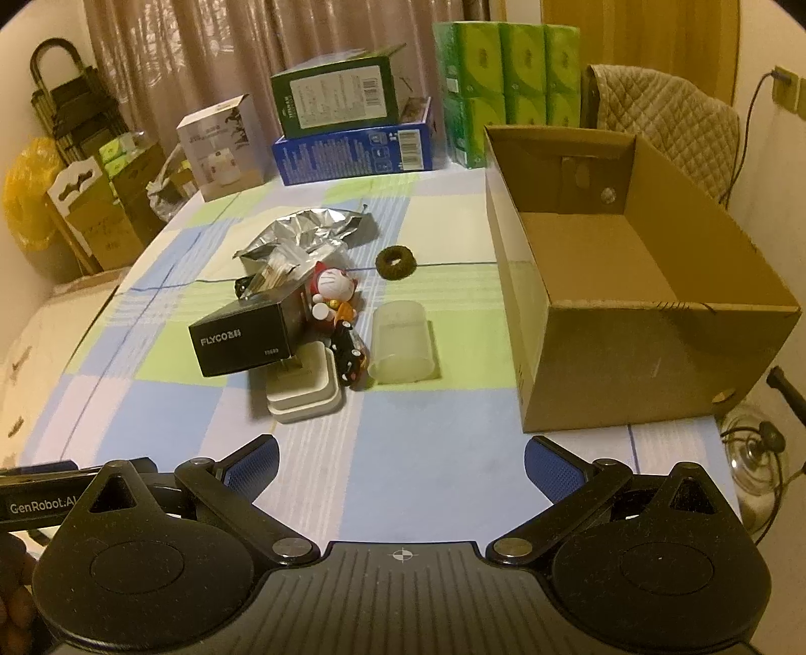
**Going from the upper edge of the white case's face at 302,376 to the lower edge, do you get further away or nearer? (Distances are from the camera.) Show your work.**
Normal (right, down, forward): (-0.11, -0.63, -0.77)
Result: Nearer.

